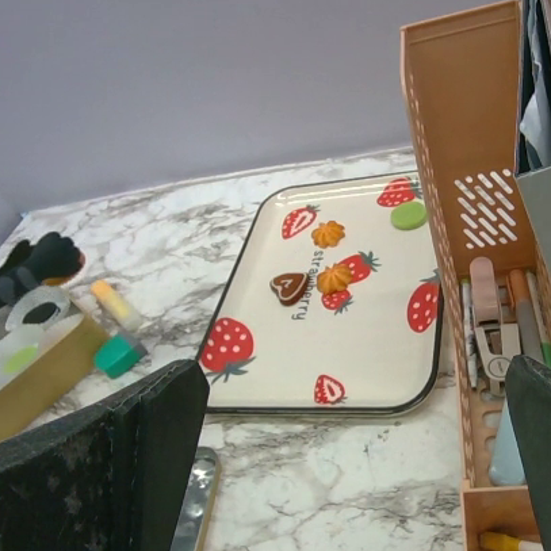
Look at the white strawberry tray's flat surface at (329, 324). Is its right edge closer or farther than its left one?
Closer.
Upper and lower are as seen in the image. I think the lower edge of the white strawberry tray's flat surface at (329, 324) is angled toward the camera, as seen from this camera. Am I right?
Yes.
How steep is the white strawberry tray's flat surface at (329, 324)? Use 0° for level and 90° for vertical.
1°.
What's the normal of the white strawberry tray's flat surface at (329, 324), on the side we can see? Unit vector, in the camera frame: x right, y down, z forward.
x=-0.38, y=-0.68, z=-0.63
